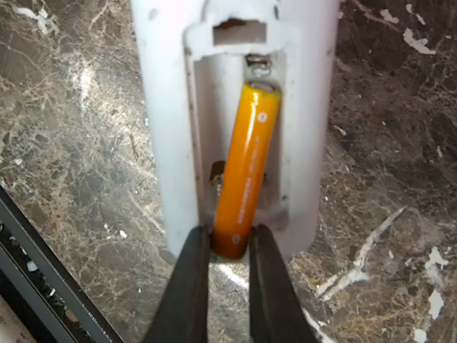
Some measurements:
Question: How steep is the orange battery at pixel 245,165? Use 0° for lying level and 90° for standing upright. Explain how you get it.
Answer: Ends: upper 264,84; lower 223,257
Axis, lower to upper (right, down, forward): [0.22, -0.86, -0.45]
Up: [-0.06, 0.31, -0.95]
Result: 9°

